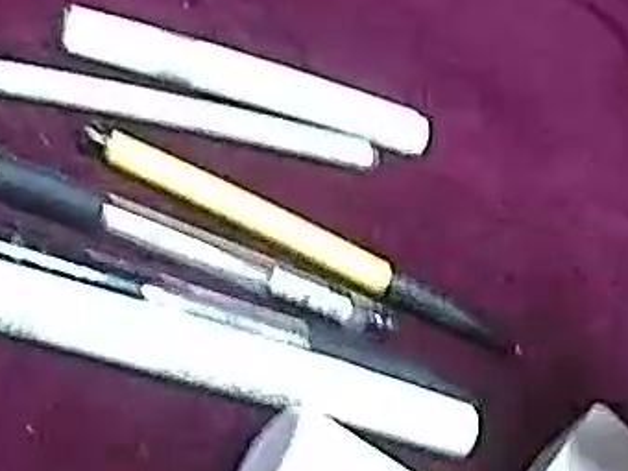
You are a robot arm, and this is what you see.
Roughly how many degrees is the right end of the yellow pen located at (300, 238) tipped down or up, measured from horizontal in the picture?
27° down
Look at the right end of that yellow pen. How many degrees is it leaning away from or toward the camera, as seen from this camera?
15° away
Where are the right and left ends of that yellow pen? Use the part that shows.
(513, 349) and (84, 134)
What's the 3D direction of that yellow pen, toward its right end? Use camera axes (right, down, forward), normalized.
[0.86, 0.43, 0.26]
